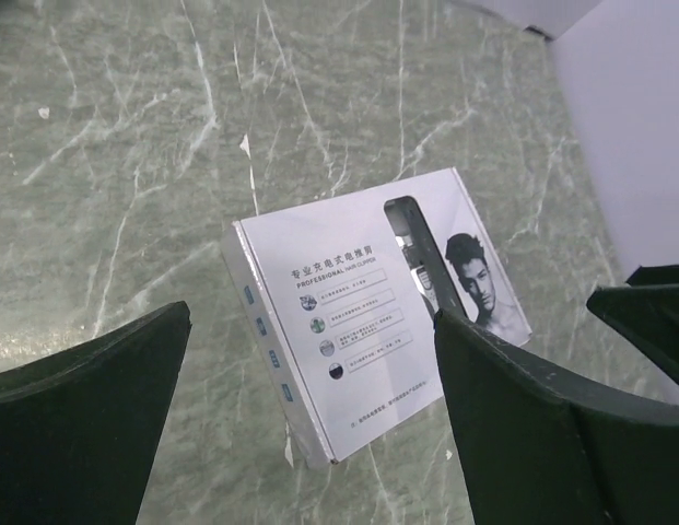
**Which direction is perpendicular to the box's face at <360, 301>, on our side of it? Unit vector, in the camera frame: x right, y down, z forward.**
x=0.46, y=-0.28, z=-0.84

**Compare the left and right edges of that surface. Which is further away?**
The right edge.

